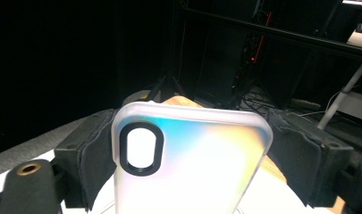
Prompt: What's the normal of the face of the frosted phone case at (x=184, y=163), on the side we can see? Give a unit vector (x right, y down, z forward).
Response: x=0.09, y=0.44, z=-0.89

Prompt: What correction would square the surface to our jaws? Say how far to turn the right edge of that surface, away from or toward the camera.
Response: Turn it toward the camera by 3 deg

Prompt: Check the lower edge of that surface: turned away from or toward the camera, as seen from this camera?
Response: Away

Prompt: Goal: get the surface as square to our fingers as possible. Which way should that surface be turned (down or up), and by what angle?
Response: Turn it up by 8 deg

